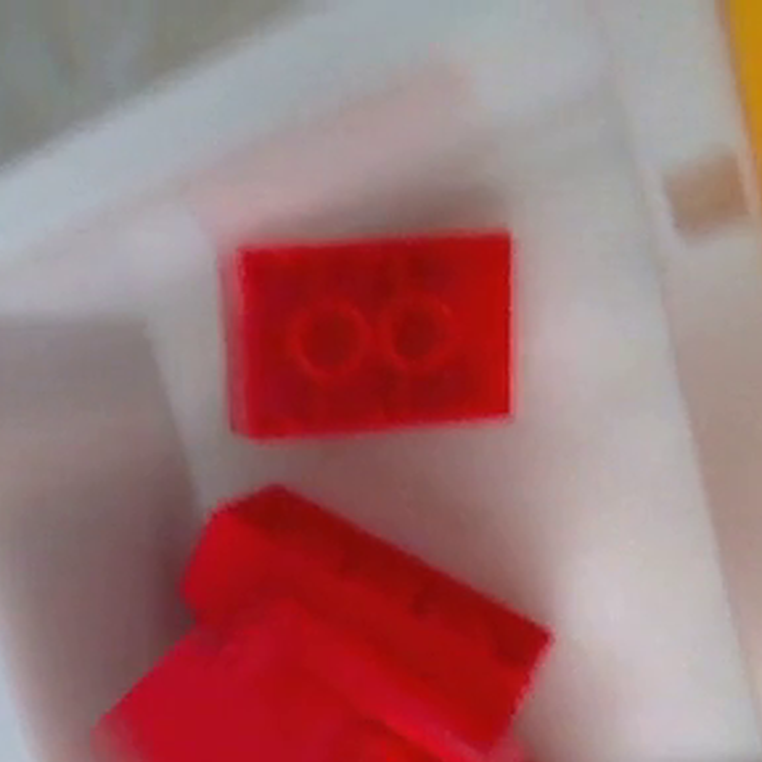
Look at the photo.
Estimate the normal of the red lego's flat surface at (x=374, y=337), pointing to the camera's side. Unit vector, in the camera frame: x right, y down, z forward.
[0.32, -0.04, -0.94]
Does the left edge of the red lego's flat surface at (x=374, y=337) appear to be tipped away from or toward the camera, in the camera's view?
toward the camera
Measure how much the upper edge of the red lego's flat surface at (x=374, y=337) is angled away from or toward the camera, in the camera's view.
away from the camera by 5 deg
